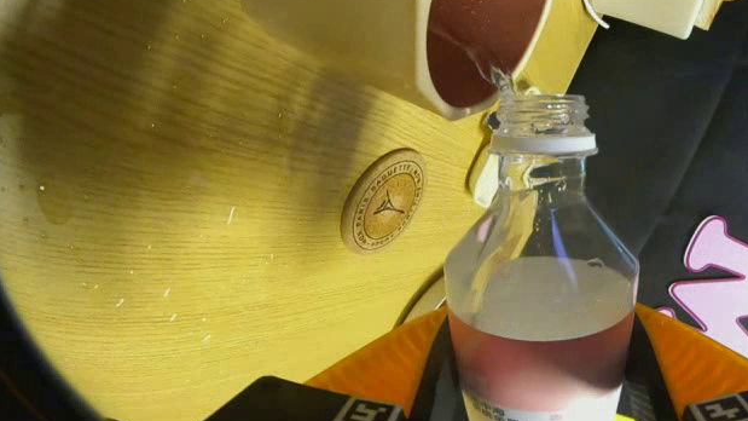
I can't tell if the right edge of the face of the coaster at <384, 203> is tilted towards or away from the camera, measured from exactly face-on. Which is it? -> Away
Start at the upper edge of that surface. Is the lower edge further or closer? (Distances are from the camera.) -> Further
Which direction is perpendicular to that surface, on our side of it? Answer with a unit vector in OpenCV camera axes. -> (0.73, 0.37, -0.58)
